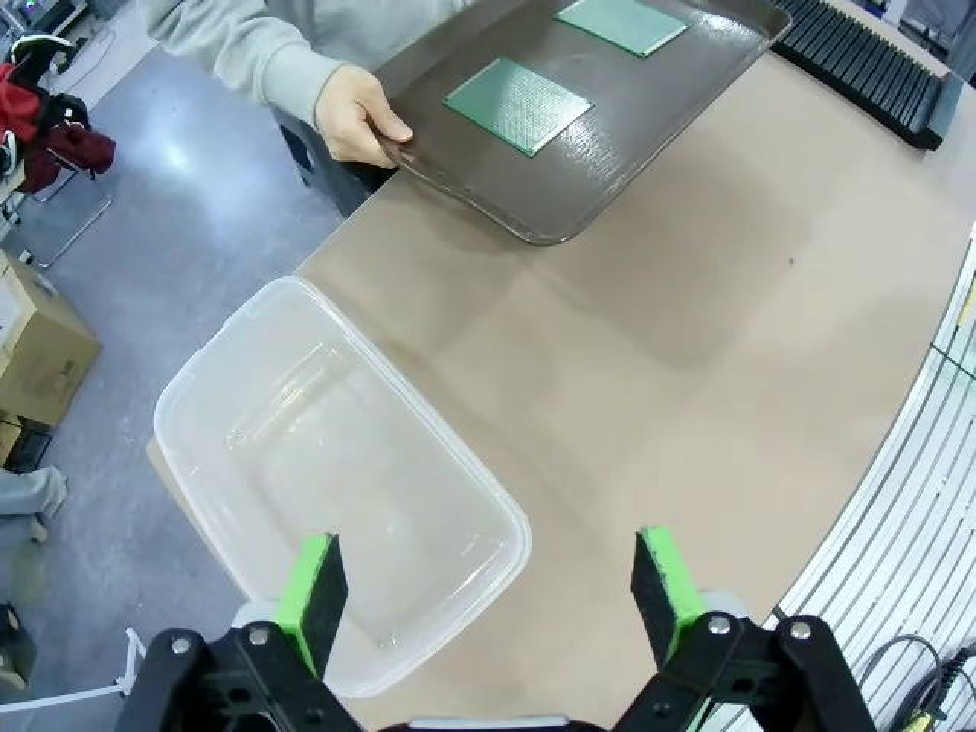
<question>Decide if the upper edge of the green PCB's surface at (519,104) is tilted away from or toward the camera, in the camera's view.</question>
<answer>Away</answer>
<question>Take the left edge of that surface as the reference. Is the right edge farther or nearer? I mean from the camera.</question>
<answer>Nearer</answer>
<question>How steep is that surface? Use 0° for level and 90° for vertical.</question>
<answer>6 deg</answer>
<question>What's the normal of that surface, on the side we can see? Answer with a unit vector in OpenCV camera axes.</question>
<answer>(-0.24, -0.31, -0.92)</answer>
